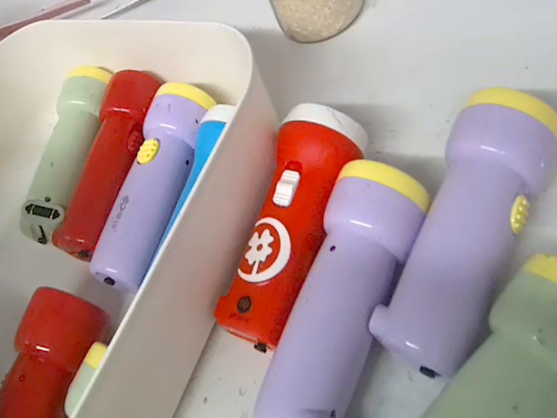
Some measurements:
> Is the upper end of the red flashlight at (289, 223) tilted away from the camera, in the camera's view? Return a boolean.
True
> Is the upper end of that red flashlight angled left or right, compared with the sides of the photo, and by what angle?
Right by 19 degrees
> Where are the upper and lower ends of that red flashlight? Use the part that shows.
(329, 107) and (246, 343)
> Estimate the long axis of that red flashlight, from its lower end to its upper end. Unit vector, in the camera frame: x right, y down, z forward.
(0.35, -0.89, 0.27)
